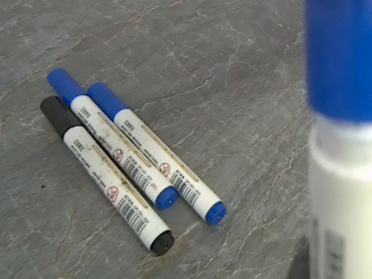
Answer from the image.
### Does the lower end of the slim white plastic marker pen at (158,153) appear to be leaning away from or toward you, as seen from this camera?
toward me

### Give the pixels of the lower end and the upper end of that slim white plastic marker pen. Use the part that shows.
(221,219) and (92,84)

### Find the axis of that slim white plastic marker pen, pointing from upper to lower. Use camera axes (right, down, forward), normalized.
x=0.62, y=0.59, z=-0.52

